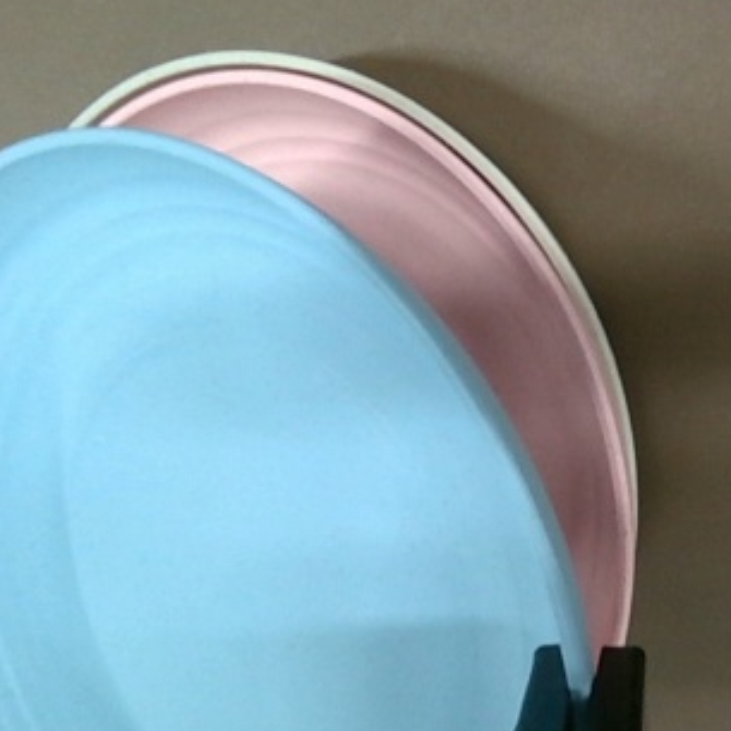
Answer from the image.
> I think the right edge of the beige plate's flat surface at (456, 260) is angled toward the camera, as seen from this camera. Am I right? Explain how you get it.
Normal (right, down, forward): [-0.42, -0.01, -0.91]
Result: yes
